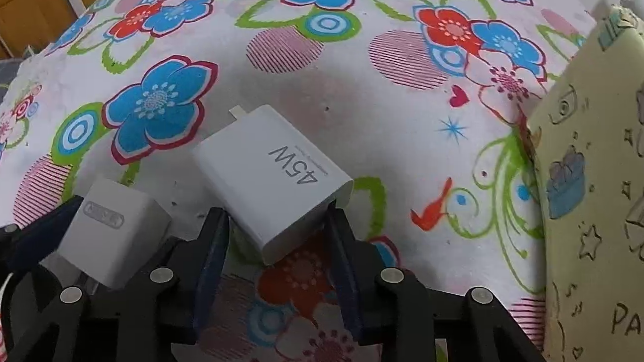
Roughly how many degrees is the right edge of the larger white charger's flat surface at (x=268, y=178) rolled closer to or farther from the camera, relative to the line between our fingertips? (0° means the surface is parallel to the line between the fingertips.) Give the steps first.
Normal (right, down, forward): (0.02, -0.48, -0.88)
Line between the fingertips: (0.99, -0.01, 0.15)
Result: closer by 6°

